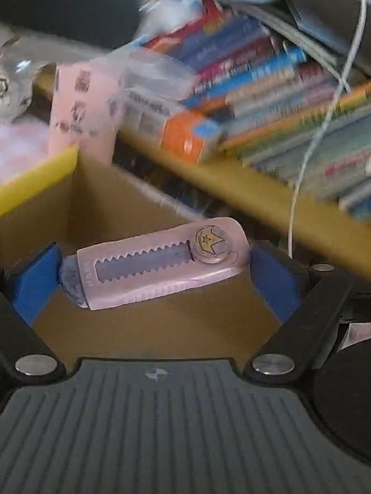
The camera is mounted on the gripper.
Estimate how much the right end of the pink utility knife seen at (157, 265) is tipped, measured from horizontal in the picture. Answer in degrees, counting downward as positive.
-14

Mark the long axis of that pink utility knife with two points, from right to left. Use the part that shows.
(249, 241) and (63, 286)

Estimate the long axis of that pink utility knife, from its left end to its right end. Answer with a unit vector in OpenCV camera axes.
[0.95, -0.24, 0.18]

